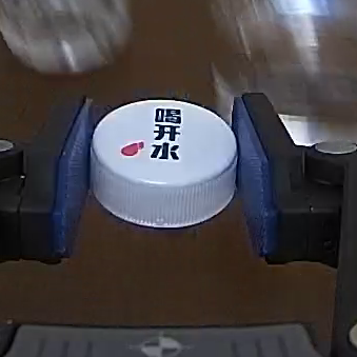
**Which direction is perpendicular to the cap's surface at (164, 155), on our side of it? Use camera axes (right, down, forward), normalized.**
x=-0.04, y=-0.70, z=-0.71

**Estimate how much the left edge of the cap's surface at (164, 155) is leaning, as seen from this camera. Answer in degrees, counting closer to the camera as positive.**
-4

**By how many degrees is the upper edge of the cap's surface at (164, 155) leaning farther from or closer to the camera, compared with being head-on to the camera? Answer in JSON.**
{"direction": "farther", "degrees": 46}

